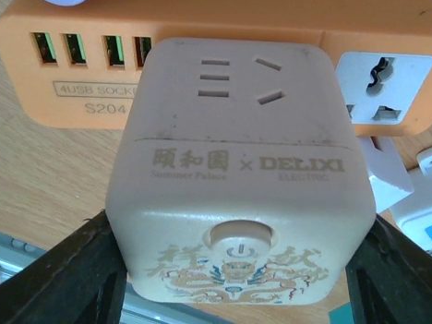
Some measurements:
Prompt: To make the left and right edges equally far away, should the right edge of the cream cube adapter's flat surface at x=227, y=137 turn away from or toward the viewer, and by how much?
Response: turn it toward the viewer by 4°

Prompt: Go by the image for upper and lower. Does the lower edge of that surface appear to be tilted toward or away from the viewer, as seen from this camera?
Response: toward

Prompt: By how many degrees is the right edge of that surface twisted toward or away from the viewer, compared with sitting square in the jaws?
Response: away by 4°

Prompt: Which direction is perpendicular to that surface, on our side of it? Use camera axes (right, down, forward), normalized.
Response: [0.03, -0.58, -0.82]

